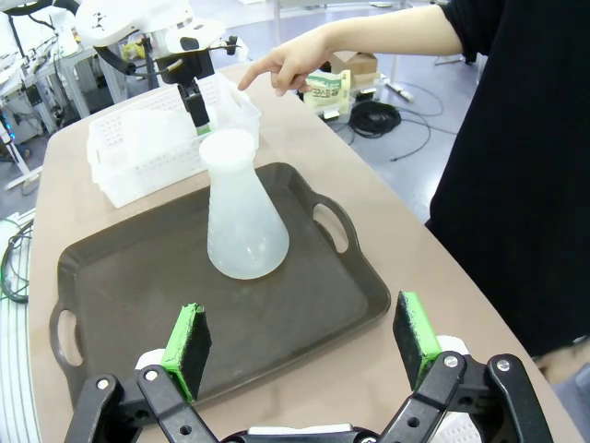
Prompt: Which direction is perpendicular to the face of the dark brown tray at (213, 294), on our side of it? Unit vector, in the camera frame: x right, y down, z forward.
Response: [-0.04, -0.63, -0.77]

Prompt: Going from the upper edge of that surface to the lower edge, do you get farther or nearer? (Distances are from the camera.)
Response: nearer

